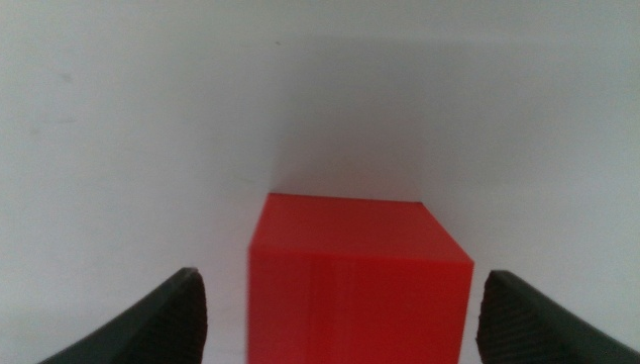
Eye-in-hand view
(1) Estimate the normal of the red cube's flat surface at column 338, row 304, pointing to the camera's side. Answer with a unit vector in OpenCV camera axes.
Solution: (0.05, 0.23, -0.97)
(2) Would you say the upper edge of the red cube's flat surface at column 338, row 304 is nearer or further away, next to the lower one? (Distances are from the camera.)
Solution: Nearer
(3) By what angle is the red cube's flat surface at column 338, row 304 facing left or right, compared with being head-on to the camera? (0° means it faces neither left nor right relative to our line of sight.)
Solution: 6° right
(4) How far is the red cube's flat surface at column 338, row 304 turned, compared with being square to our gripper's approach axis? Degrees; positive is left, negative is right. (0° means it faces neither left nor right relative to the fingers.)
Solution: -3
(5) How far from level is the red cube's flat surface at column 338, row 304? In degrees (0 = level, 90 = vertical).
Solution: 2°
